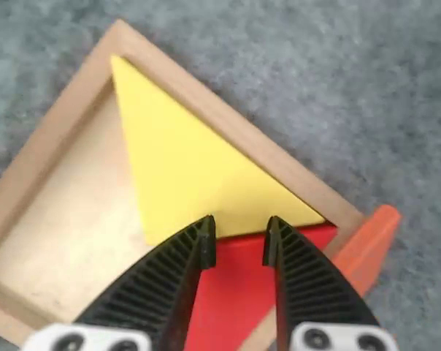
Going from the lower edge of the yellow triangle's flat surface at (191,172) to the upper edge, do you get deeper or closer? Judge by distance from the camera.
closer
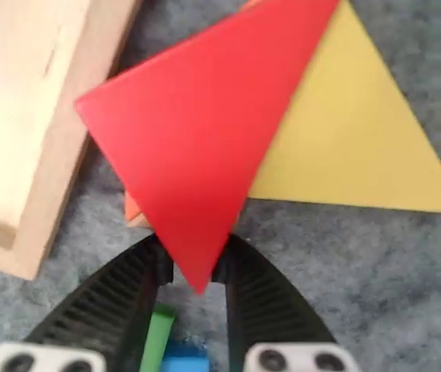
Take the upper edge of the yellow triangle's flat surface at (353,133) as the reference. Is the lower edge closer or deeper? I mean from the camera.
deeper
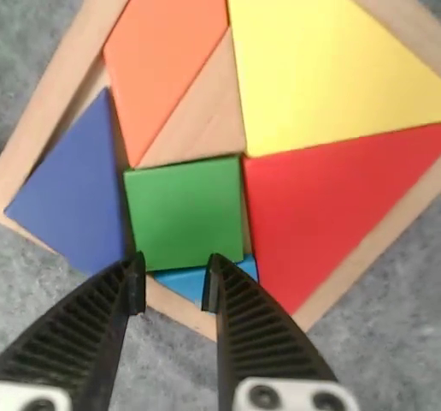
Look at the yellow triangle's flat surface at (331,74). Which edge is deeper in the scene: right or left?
right
